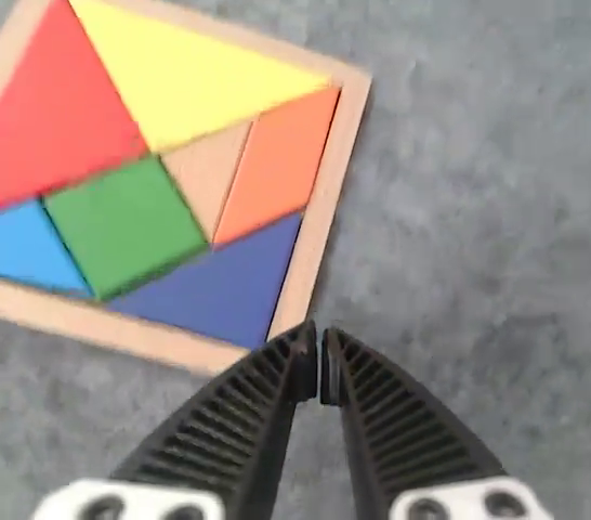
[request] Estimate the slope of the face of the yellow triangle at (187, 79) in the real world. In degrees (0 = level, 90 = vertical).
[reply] 2 degrees
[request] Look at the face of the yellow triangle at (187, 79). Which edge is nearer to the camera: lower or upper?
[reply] Lower
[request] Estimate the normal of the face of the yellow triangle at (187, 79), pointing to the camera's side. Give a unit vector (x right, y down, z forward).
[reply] (0.08, -0.33, -0.94)
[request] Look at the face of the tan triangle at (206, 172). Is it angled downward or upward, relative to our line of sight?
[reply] Up
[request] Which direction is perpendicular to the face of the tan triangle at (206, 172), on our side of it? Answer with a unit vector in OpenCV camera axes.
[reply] (0.09, -0.31, -0.95)
